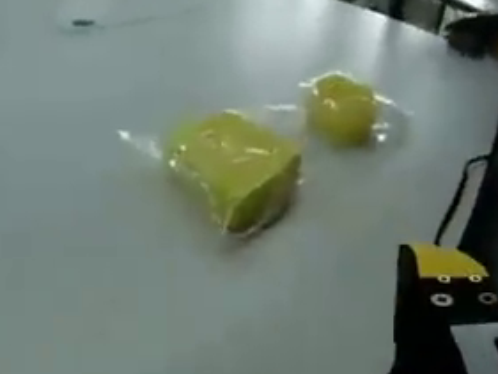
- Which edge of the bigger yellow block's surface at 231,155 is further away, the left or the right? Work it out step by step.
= Normal (right, down, forward): [0.21, -0.66, -0.72]
Result: The right edge.
